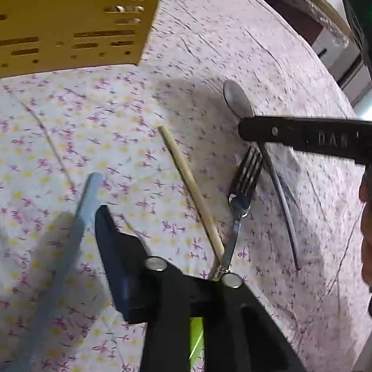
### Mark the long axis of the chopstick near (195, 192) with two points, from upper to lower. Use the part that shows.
(161, 125) and (223, 260)

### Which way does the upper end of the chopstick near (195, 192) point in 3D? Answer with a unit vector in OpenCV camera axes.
(-0.45, -0.89, 0.11)

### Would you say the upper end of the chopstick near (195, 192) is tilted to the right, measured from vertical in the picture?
no

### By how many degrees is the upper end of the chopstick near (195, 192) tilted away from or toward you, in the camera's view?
5 degrees away from me

